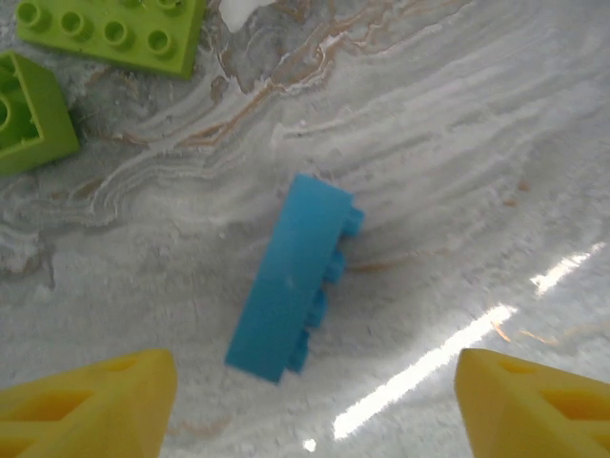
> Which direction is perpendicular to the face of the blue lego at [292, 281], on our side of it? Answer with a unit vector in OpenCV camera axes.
x=-0.05, y=0.04, z=-1.00
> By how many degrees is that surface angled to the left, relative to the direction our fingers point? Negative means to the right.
2
